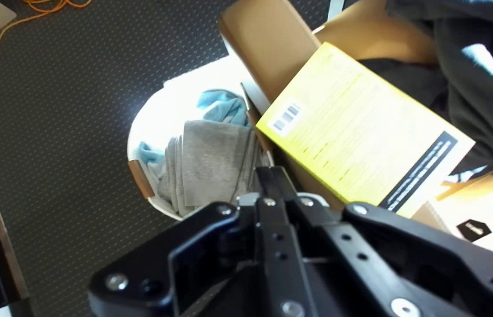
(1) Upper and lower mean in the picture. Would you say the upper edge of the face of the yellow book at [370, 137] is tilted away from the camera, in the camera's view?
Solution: yes
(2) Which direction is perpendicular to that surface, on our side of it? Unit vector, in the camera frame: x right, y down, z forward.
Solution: x=-0.15, y=-0.10, z=-0.98
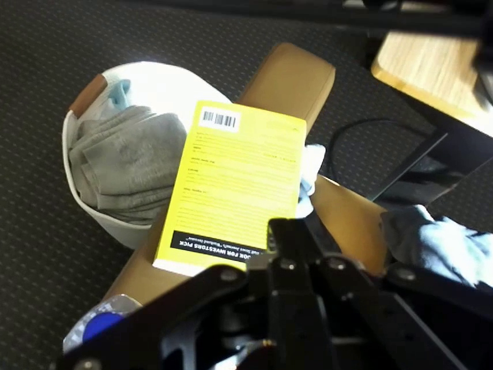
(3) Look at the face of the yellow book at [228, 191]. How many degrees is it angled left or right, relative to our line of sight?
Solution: 8 deg right
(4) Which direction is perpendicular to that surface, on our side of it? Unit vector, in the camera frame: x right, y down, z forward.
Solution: x=0.16, y=-0.44, z=-0.89
